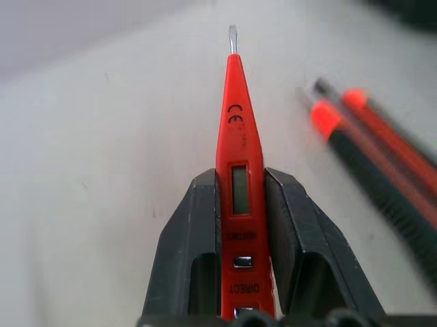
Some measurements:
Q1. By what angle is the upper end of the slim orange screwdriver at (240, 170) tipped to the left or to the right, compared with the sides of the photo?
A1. to the left by 3°

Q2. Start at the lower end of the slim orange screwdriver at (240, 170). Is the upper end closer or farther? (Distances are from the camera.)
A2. farther

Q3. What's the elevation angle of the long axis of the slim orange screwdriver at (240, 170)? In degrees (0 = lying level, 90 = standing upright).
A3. 10°

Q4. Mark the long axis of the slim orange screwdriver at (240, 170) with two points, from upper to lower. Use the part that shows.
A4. (232, 26) and (247, 317)

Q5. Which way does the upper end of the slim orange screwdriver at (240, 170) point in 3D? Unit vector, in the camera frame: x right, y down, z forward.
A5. (-0.02, -0.94, 0.35)

